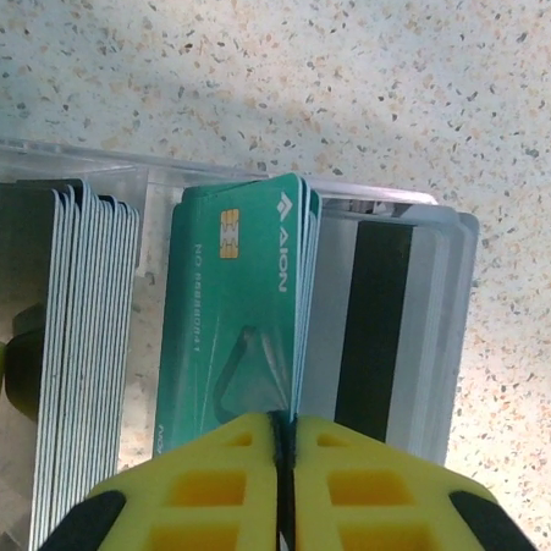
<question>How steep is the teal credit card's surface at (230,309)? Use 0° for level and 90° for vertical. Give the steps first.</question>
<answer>Normal (right, down, forward): [-0.81, 0.01, -0.59]
Up: [0.33, 0.13, -0.94]
Result: 73°</answer>
